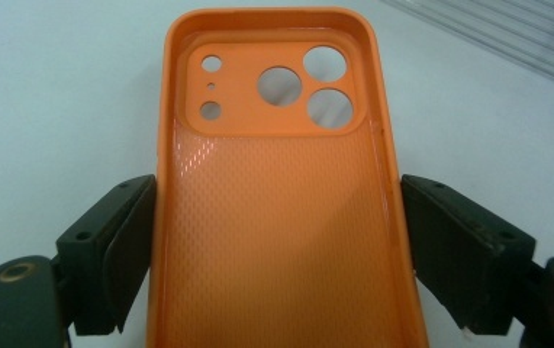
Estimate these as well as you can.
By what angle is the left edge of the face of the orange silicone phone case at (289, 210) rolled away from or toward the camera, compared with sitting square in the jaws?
0°

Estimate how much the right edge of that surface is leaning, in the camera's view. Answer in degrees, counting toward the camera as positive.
-8

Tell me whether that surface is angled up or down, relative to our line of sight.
up

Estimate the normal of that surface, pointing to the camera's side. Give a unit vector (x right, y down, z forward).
[0.09, -0.29, -0.95]

